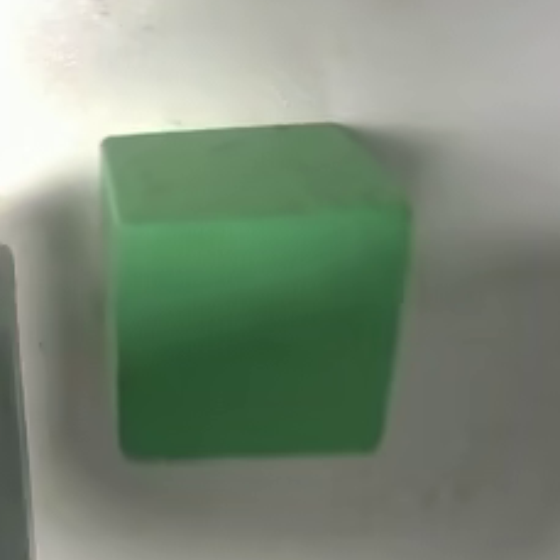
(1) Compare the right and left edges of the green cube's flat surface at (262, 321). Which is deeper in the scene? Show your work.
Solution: Normal (right, down, forward): [0.23, 0.35, -0.91]
Result: right
